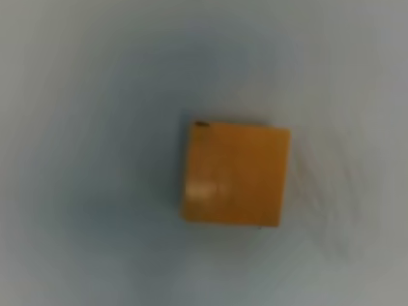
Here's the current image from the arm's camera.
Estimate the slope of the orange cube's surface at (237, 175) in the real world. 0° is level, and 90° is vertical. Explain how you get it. Normal (right, down, forward): [0.03, -0.03, -1.00]
Up: [0.05, 0.05, -1.00]
Result: 4°
